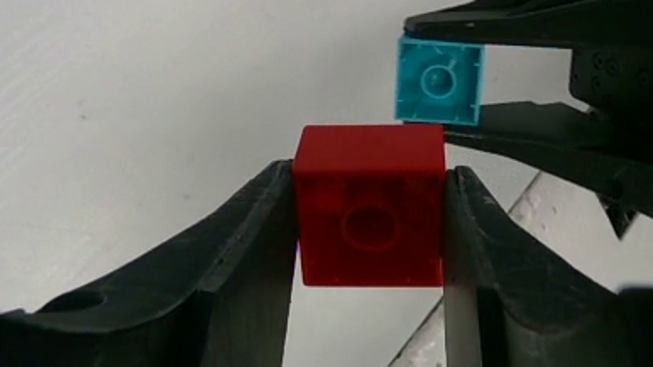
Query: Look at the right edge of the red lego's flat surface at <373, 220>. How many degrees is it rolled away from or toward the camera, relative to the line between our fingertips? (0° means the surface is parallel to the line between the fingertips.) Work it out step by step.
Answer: Normal (right, down, forward): (-0.10, 0.52, -0.85)
Line between the fingertips: (1.00, 0.01, -0.10)
Result: 1° toward.
